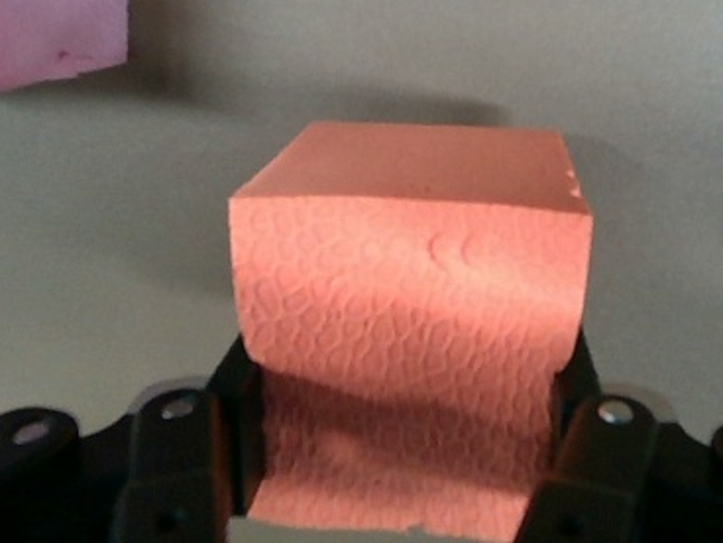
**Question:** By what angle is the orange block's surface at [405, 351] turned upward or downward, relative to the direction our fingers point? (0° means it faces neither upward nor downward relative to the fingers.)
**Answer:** Down by 6 degrees

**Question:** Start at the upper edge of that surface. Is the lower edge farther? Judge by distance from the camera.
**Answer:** Yes

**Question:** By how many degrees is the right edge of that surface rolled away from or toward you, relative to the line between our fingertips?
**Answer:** Toward by 2 degrees

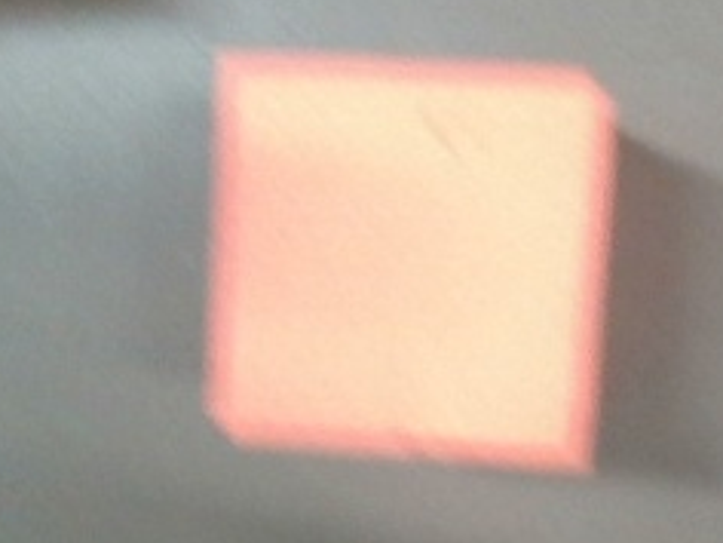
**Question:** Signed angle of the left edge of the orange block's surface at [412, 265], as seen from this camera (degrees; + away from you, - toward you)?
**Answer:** 12

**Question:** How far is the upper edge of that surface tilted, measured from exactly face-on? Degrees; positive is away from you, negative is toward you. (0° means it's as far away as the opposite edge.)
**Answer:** 1

